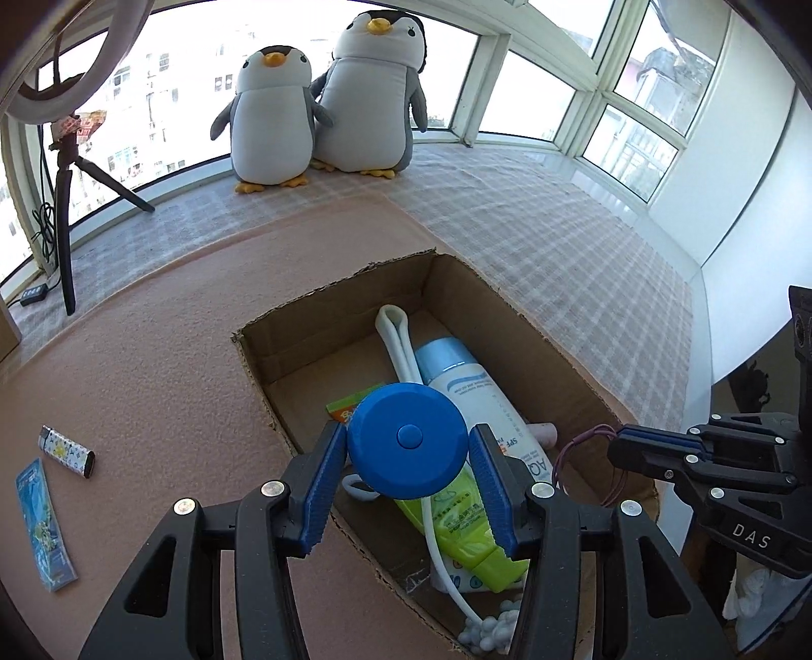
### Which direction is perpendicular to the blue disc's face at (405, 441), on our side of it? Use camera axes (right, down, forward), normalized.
[0.06, -0.48, -0.87]

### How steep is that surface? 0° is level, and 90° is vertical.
13 degrees.

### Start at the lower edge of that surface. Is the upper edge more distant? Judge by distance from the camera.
Yes.

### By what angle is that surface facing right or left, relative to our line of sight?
3 degrees right.

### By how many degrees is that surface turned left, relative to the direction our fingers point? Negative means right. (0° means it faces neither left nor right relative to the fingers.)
-4

